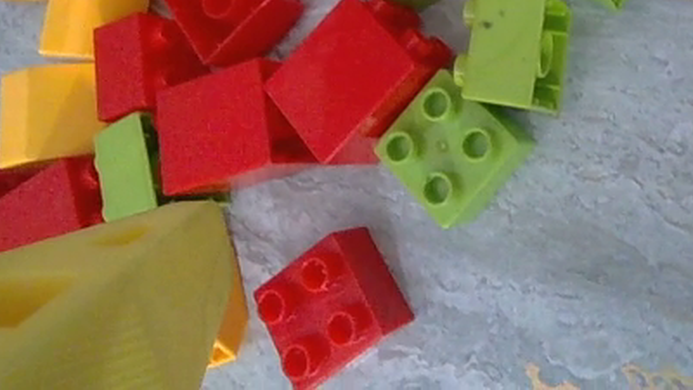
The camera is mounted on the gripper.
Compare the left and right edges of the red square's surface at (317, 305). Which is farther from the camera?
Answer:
the left edge
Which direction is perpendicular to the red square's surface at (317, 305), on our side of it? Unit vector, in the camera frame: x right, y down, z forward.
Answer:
(-0.45, 0.01, -0.89)
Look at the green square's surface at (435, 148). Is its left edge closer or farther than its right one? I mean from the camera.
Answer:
farther
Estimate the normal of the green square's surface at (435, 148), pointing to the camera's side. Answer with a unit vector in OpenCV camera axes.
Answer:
(-0.48, 0.08, -0.88)
